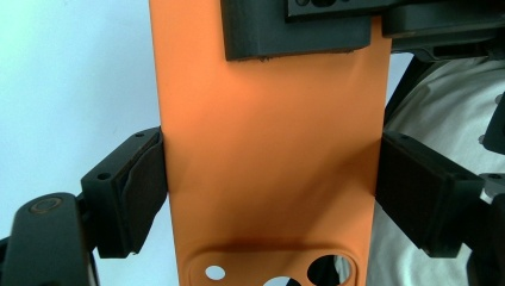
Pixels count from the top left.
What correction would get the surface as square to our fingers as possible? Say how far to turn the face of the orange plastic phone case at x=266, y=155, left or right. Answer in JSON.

{"turn": "left", "degrees": 1}

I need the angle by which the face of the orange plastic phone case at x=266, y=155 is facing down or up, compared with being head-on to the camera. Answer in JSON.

{"direction": "down", "degrees": 14}

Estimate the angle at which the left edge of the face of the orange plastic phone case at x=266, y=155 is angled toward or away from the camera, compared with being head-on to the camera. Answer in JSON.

{"direction": "toward", "degrees": 4}

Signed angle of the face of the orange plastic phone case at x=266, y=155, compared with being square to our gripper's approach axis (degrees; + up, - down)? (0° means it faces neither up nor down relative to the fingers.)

6

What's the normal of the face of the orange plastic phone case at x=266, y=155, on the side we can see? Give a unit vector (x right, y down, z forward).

(0.01, 0.20, -0.98)

